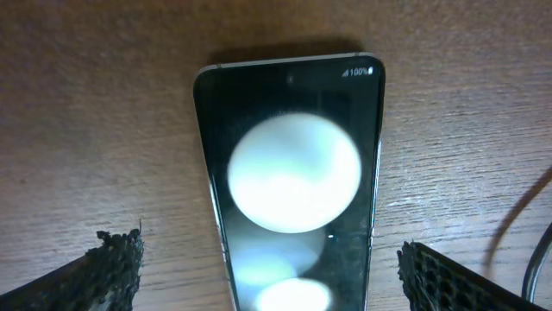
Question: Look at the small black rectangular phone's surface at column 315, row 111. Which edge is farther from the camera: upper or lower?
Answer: the lower edge

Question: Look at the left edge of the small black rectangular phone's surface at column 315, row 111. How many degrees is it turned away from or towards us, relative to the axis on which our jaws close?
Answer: towards us by 3°

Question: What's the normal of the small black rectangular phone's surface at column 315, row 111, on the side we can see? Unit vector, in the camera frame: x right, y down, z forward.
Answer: x=0.05, y=0.41, z=-0.91

